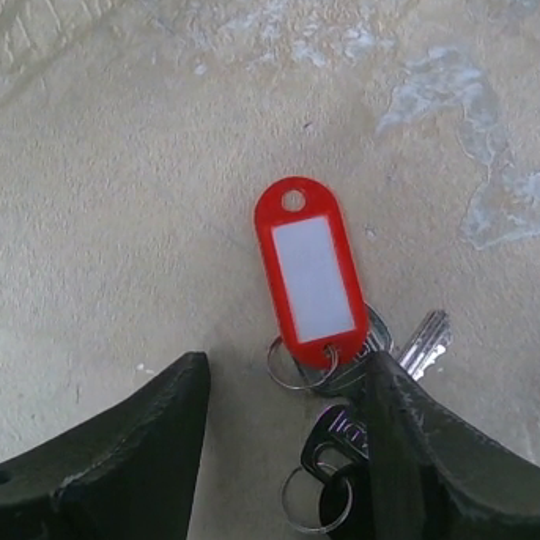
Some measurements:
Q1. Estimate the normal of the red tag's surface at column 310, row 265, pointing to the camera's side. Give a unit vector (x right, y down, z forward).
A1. x=0.00, y=-0.17, z=-0.99

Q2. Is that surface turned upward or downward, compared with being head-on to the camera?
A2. upward

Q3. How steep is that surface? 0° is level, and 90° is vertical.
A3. 6°

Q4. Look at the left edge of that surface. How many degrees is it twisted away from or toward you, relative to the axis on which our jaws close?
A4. 4° toward me

